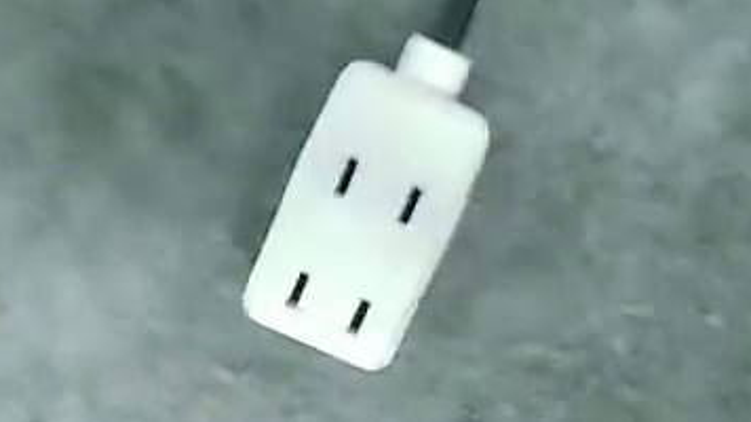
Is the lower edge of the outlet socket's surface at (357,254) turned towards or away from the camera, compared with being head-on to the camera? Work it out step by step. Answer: Normal (right, down, forward): (-0.09, 0.10, -0.99)
Result: away
